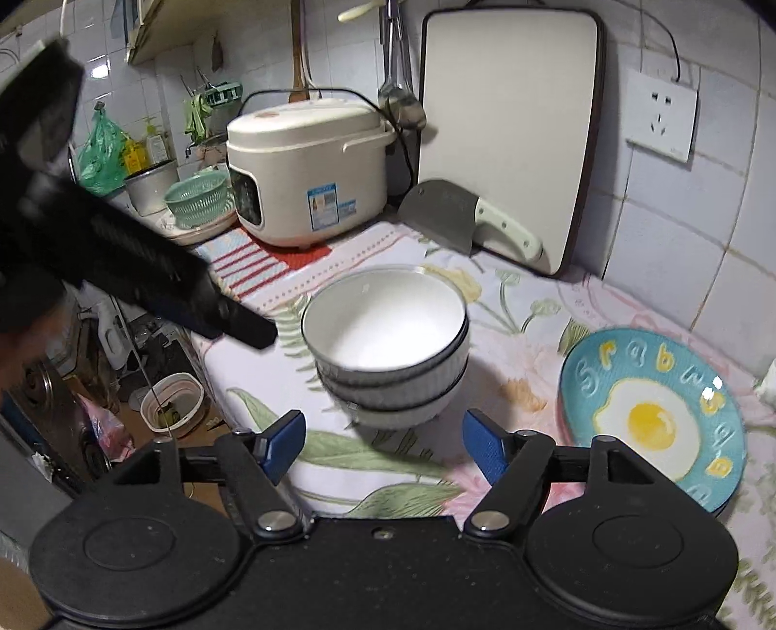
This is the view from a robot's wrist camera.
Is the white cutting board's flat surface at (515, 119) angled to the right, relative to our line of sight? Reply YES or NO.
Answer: NO
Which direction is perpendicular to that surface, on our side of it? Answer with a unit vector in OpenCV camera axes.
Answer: (-0.74, 0.33, -0.59)
